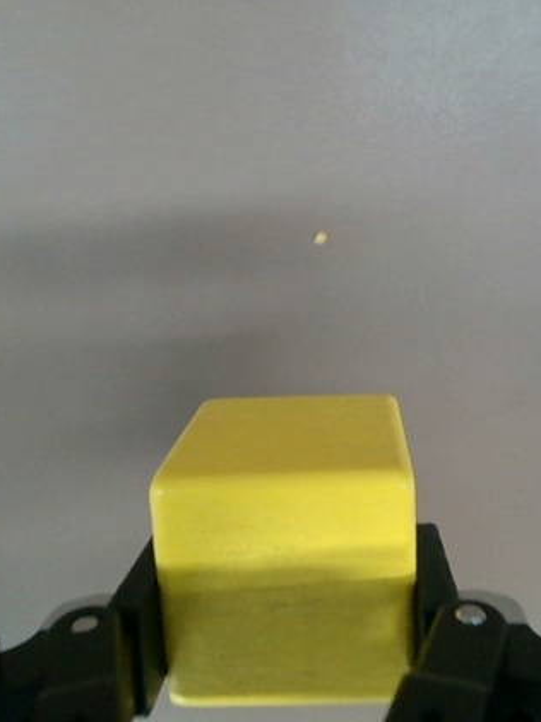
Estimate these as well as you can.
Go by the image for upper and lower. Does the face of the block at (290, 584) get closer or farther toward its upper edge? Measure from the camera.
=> closer
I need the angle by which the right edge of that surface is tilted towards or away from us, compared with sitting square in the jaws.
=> towards by 3°
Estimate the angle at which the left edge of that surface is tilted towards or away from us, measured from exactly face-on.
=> away by 7°
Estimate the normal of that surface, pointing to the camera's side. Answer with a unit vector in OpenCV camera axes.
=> [-0.14, 0.16, -0.98]
